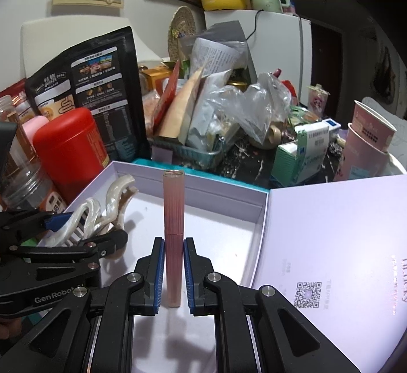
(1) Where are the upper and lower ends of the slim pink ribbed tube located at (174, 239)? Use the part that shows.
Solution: (173, 170) and (175, 308)
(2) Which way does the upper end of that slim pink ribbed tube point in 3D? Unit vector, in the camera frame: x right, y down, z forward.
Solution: x=0.04, y=-0.95, z=-0.31
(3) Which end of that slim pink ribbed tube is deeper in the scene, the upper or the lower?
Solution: lower
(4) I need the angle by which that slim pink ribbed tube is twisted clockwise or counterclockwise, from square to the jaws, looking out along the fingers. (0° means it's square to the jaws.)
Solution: 1° counterclockwise
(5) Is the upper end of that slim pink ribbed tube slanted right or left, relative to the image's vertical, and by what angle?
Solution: 1° left
